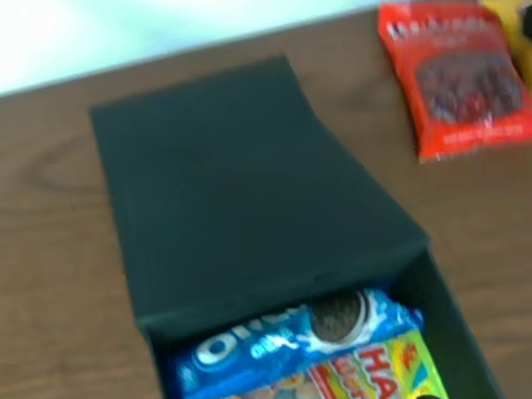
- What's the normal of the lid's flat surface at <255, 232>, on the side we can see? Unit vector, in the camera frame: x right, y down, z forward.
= [-0.07, -0.80, -0.60]
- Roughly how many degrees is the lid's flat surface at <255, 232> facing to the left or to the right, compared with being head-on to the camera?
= 7 degrees left
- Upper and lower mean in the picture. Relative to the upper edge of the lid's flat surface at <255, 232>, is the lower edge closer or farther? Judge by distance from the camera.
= closer
